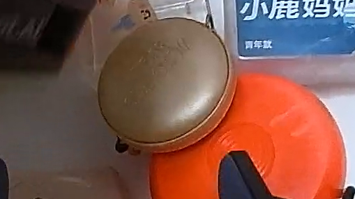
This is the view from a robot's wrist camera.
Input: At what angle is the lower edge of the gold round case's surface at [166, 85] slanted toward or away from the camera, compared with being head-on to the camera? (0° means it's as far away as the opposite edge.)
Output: Toward by 17 degrees
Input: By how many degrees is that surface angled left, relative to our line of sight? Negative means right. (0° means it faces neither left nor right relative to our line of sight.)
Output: 10
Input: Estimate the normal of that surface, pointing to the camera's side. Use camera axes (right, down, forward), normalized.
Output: (-0.14, -0.25, -0.96)
